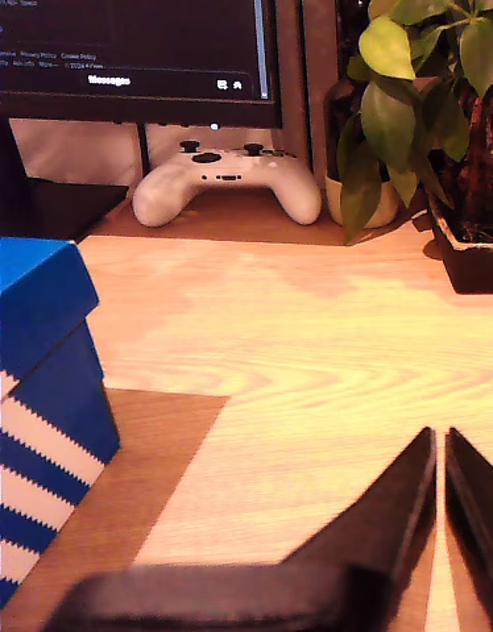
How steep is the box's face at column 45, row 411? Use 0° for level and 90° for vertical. 86°.
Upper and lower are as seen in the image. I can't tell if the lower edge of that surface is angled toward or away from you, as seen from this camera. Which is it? Away.
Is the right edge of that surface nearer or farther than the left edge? Farther.
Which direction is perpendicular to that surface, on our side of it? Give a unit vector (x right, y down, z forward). [0.95, 0.15, -0.29]
